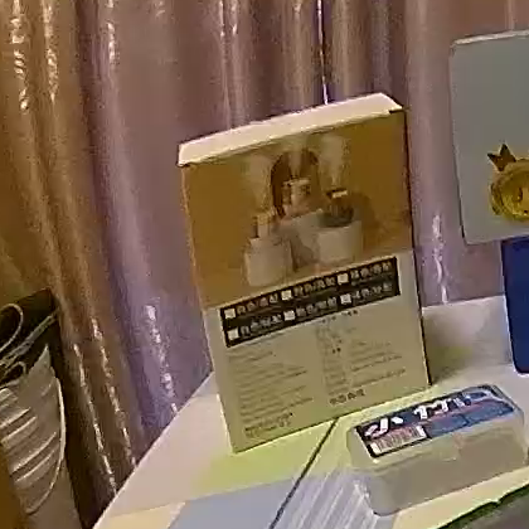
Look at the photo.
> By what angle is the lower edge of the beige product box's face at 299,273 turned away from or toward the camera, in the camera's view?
11° away.
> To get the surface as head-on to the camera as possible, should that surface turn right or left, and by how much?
Turn it 5° left.
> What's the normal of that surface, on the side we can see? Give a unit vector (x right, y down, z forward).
x=0.06, y=0.17, z=-0.98
